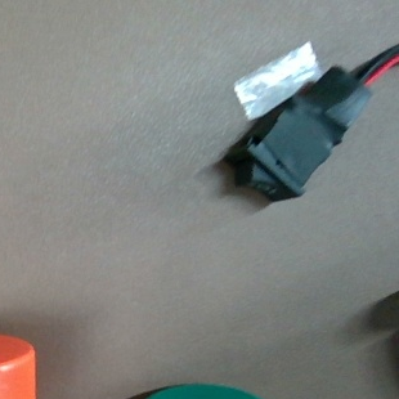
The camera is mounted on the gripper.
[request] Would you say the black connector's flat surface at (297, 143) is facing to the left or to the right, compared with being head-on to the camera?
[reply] right
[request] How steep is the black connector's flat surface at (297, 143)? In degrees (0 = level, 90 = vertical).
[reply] 1°
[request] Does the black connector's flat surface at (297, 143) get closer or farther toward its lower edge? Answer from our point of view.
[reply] closer
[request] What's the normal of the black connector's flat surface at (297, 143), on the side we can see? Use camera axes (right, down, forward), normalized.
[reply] x=0.36, y=-0.08, z=-0.93
